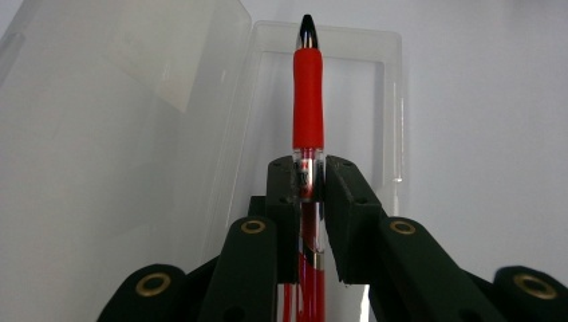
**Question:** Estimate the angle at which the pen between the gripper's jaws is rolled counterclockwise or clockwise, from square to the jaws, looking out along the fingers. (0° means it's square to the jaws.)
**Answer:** Counterclockwise by 1 degree

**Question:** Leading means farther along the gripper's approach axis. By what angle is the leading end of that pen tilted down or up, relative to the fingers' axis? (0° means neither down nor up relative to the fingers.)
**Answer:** Up by 65 degrees

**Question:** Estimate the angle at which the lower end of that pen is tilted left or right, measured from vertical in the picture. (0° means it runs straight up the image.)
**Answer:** Right by 1 degree

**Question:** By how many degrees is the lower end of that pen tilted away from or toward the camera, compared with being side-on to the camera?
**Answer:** Toward by 7 degrees

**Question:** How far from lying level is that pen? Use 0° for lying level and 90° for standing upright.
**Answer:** 13 degrees

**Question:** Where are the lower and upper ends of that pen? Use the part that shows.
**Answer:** (313, 321) and (306, 15)

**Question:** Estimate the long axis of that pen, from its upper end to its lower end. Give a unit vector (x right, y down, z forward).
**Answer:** [0.01, 0.99, -0.12]

